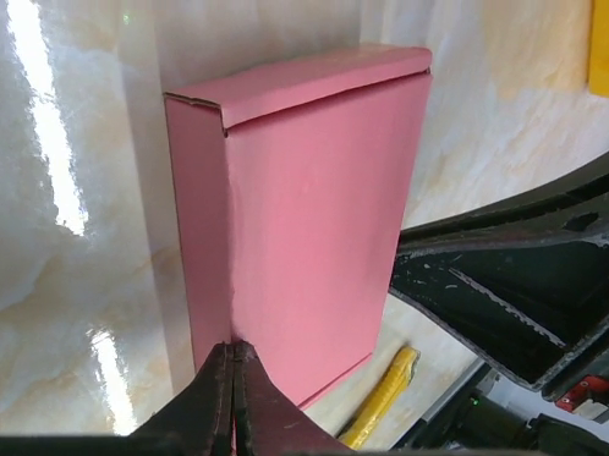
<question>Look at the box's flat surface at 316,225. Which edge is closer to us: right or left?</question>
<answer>Left.</answer>
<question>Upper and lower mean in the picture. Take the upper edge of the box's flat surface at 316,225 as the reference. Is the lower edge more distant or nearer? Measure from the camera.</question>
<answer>More distant.</answer>
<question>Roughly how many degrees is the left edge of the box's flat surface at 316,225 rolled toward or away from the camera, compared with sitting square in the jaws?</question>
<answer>39° toward.</answer>
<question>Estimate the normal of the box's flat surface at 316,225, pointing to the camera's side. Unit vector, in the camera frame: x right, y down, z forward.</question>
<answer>x=0.72, y=0.37, z=-0.59</answer>
